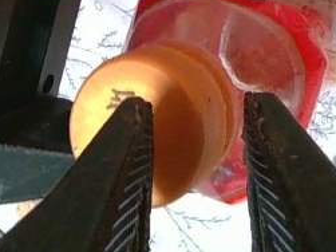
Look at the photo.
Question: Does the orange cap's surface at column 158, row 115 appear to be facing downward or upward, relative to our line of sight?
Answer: down

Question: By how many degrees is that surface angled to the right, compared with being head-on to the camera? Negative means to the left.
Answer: -21

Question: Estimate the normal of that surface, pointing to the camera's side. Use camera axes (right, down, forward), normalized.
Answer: (-0.34, 0.15, -0.93)

